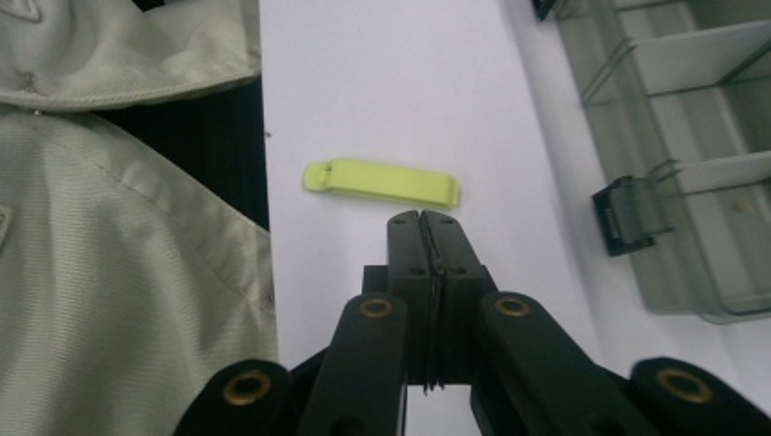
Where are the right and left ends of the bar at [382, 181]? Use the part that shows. [460, 192] and [303, 170]
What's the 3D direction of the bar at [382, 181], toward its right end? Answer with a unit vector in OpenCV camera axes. x=0.99, y=0.15, z=-0.08
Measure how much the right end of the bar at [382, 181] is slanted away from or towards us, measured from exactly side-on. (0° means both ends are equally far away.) 6 deg towards us
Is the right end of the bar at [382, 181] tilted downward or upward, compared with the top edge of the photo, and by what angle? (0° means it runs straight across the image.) 8 deg downward
